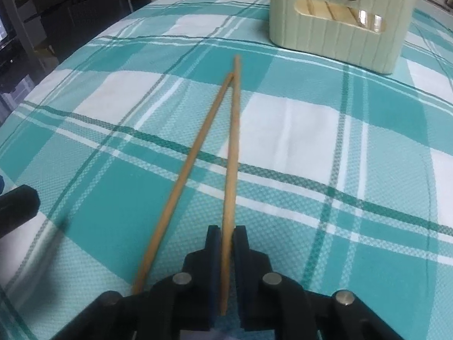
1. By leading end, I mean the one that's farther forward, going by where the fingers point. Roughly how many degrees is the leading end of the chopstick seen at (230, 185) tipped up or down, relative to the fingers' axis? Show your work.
Ends: upper (238, 55); lower (222, 315)
Axis, lower to upper (right, down, forward): [0.06, -0.82, 0.56]
Fingers: [0.00, -0.26, 0.97]
Result: up by 41 deg
